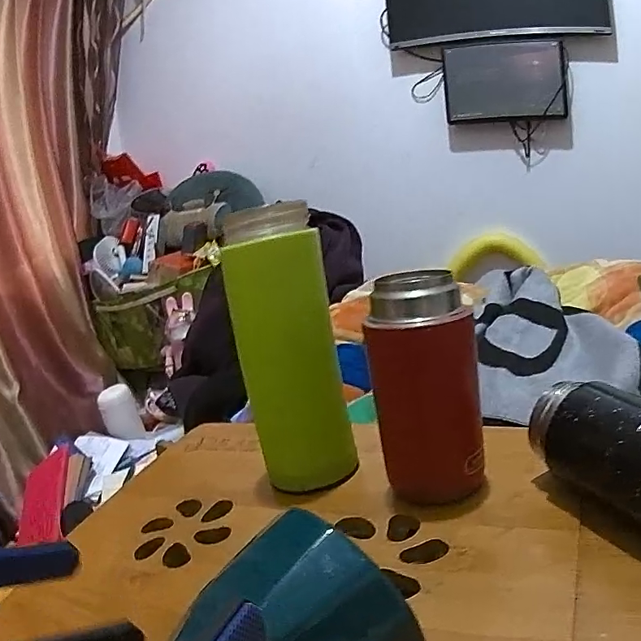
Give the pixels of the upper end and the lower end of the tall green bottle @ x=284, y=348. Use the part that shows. x=259, y=207 and x=318, y=489
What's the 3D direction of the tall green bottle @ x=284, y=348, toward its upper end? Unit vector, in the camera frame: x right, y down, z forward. [-0.19, -0.97, -0.17]
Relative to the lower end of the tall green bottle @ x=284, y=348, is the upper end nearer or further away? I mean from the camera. Nearer
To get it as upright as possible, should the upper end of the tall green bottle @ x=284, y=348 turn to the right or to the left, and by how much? Turn it to the right by 1 degree
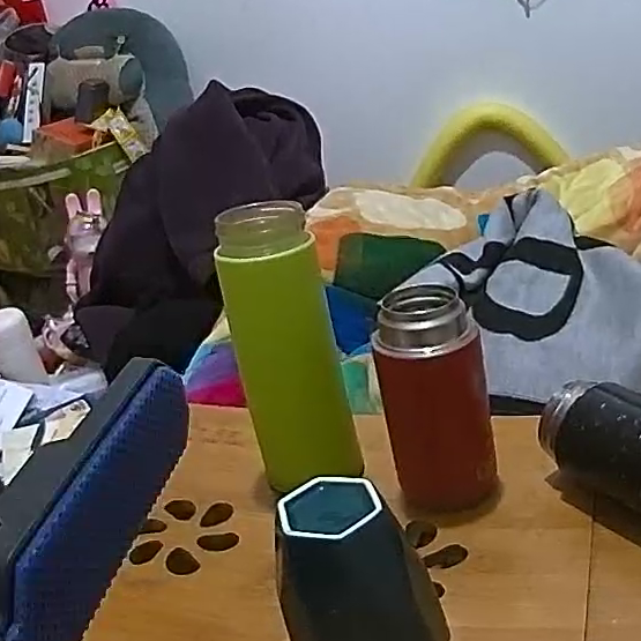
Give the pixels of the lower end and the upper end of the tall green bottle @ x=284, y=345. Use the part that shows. x=316, y=486 and x=258, y=202
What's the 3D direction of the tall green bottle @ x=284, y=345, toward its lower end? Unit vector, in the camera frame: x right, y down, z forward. [0.15, 0.92, 0.37]
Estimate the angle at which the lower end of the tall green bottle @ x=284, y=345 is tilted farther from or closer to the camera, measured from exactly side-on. Farther from the camera by 24 degrees
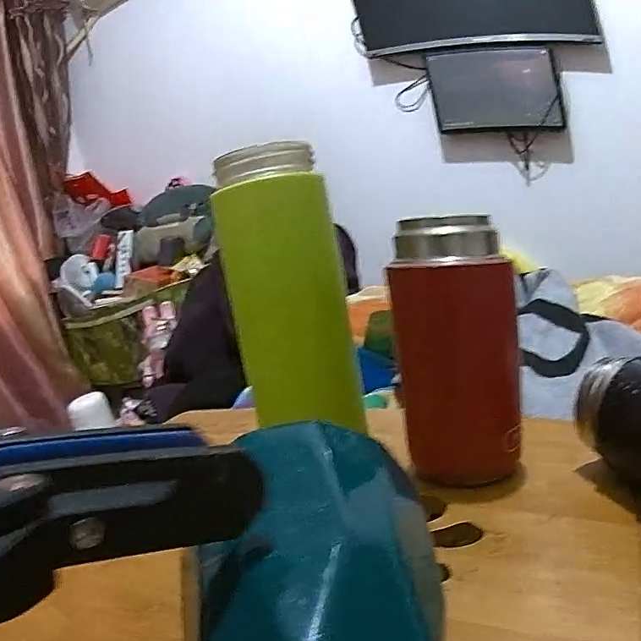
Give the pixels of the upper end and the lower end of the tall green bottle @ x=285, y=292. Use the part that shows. x=252, y=146 and x=318, y=441
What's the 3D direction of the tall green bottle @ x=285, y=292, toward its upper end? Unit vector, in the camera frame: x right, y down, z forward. [-0.19, -0.97, -0.14]
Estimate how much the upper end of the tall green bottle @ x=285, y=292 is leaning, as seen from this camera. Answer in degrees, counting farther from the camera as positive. -5
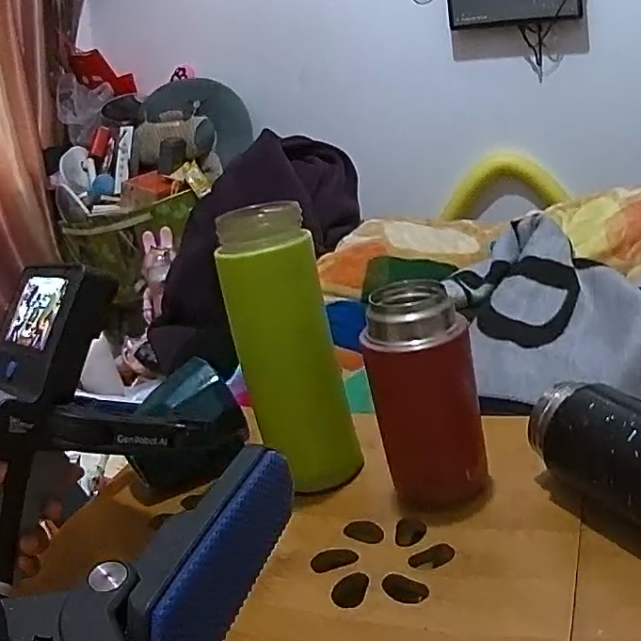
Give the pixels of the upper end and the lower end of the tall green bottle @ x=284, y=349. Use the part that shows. x=253, y=205 and x=326, y=489
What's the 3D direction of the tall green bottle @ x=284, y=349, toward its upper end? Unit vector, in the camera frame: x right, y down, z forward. [-0.21, -0.93, -0.30]
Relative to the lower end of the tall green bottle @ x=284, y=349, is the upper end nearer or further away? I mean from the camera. Nearer
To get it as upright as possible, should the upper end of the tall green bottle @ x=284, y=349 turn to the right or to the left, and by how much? 0 degrees
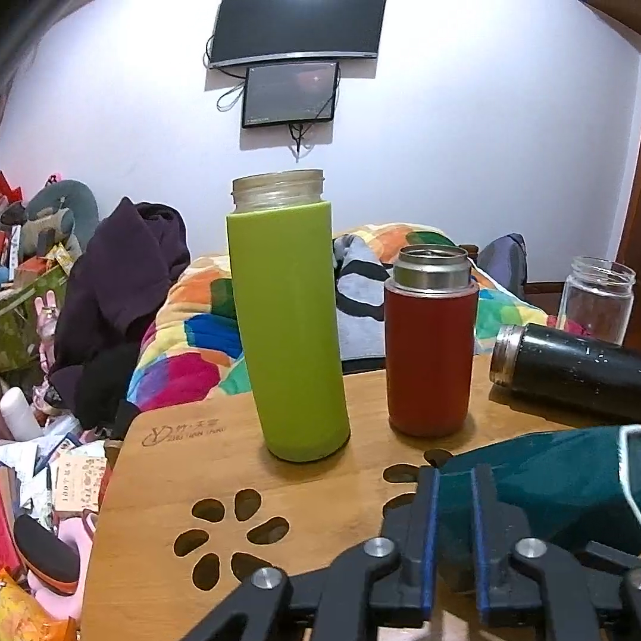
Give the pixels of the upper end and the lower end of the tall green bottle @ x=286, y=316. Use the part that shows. x=275, y=172 and x=315, y=459
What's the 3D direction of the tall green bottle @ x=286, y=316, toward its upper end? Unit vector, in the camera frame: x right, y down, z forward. [-0.11, -0.93, -0.36]
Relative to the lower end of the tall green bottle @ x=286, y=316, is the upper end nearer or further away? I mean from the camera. Nearer
